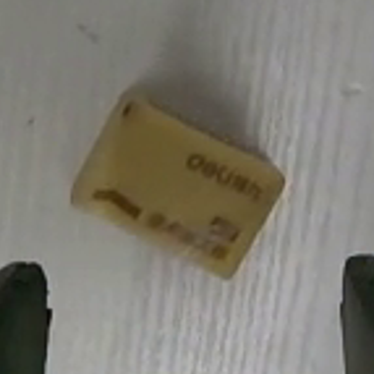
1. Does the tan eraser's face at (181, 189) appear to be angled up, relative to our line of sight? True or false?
False
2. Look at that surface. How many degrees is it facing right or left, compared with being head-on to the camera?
8° right
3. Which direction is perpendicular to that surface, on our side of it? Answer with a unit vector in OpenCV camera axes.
[0.15, 0.20, -0.97]
